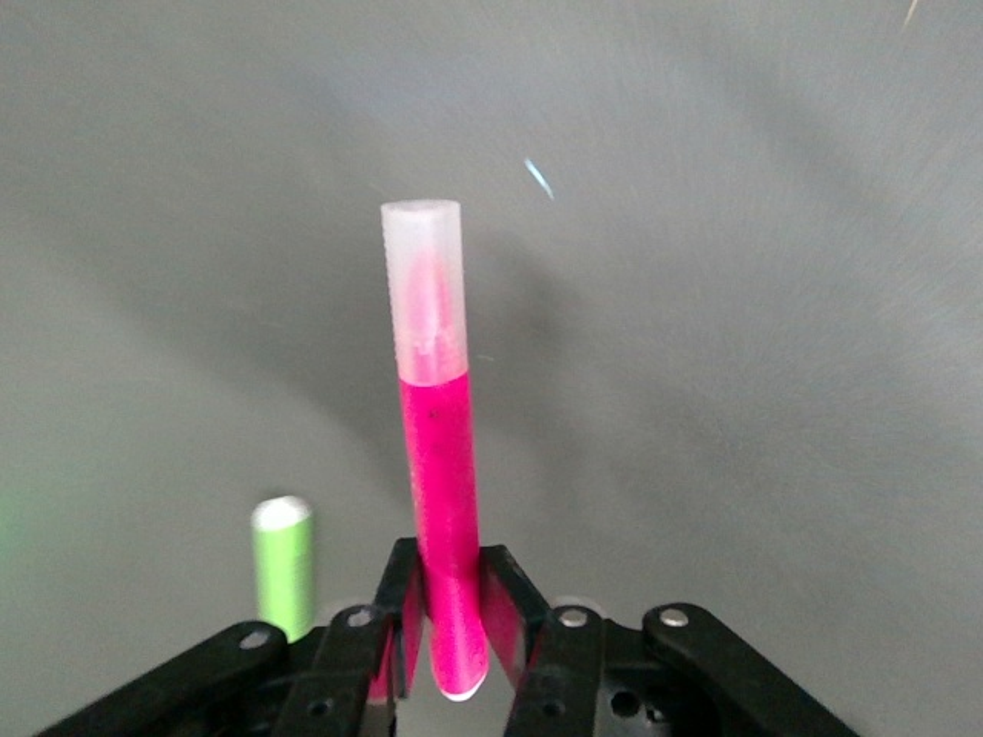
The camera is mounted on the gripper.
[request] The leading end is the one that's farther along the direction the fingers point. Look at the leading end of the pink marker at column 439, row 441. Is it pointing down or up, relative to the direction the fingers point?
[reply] Down
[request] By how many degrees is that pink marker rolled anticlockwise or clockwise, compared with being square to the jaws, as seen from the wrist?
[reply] 1 degree anticlockwise
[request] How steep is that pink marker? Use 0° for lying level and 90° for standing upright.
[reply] 2 degrees
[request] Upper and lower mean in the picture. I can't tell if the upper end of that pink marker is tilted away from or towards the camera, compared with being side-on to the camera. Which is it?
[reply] Towards the camera
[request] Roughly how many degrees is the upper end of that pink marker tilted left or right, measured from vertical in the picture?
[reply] 5 degrees left
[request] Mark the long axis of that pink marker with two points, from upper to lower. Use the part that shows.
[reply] column 417, row 201 and column 463, row 699
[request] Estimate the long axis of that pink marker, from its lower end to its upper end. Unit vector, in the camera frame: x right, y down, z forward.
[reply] [-0.05, -0.93, -0.37]
